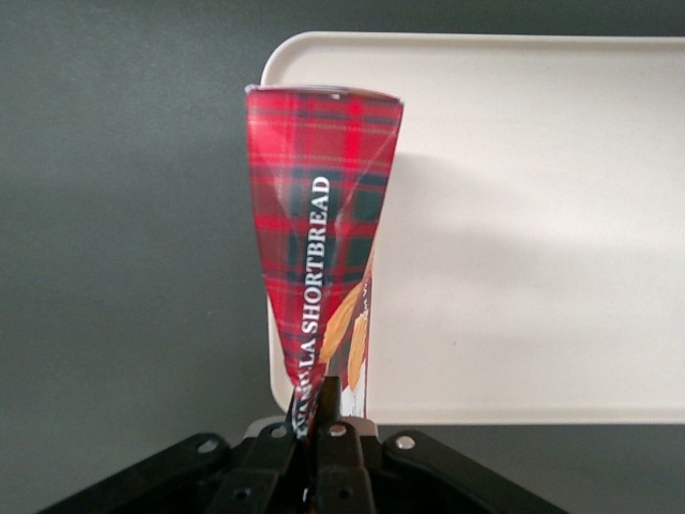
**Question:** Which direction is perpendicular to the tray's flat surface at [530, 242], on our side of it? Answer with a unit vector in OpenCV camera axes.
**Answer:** [0.01, 0.22, -0.98]

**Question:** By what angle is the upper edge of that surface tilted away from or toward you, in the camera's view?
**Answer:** 12° toward me

